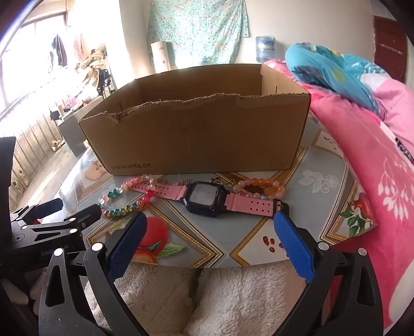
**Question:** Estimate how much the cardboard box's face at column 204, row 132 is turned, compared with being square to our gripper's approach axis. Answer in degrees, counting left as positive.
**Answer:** 4

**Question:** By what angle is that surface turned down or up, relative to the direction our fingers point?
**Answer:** 35 degrees down

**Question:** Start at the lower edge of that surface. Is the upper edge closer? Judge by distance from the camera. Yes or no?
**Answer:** Yes

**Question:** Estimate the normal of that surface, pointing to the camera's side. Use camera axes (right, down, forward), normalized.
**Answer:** [-0.07, 0.75, -0.65]

